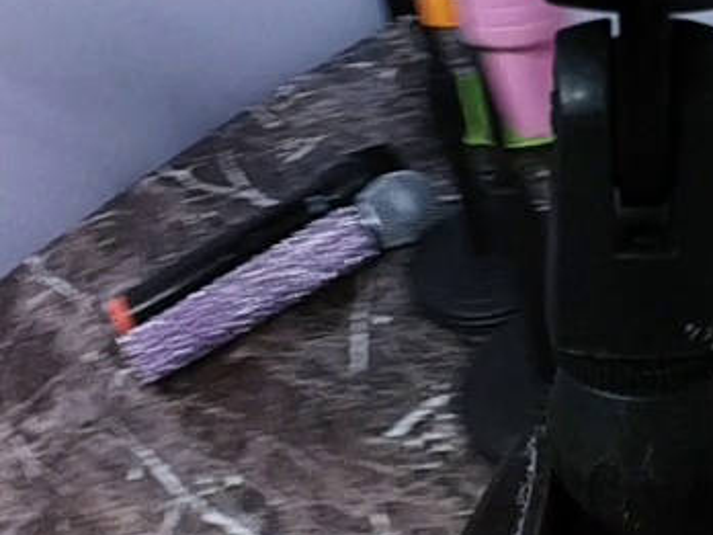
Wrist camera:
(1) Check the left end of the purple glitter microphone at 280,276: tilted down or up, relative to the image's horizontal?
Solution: Down.
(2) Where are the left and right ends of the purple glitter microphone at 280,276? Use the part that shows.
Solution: 128,365 and 432,188
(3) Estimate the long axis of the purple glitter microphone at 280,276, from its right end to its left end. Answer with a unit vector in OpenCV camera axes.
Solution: [-0.86, 0.51, -0.08]
